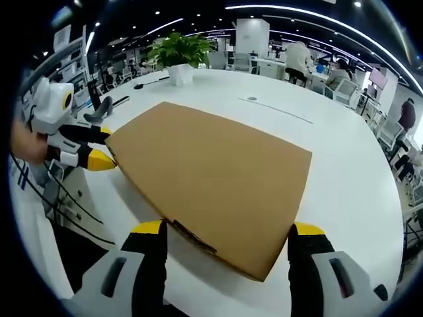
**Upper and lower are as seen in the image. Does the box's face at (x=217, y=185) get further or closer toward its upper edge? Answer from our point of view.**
Further.

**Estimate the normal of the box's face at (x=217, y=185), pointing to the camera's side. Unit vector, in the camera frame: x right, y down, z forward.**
(-0.07, -0.69, -0.72)

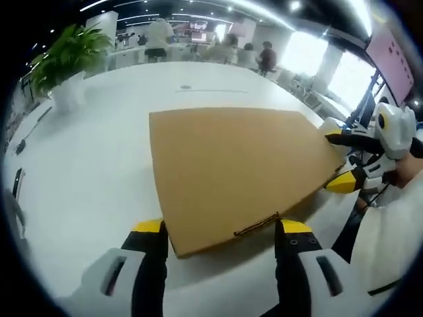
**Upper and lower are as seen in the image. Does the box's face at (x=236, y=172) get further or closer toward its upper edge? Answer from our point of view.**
Further.

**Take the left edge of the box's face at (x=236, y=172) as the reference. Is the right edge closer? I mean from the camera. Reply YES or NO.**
NO

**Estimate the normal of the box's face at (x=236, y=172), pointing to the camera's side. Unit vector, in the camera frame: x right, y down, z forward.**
(0.18, -0.64, -0.75)

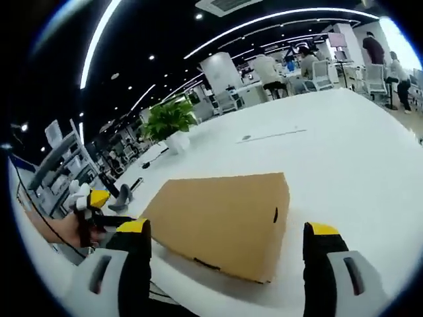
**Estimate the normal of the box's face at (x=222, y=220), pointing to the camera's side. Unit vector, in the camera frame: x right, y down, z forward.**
(-0.46, -0.79, -0.41)

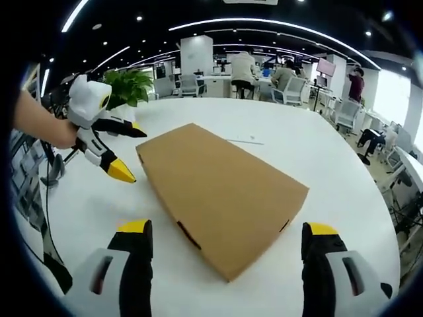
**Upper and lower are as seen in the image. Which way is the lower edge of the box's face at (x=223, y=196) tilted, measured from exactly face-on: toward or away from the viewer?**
Toward the viewer.

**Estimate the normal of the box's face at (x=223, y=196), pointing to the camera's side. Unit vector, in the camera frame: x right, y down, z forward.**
(-0.05, -0.80, -0.59)

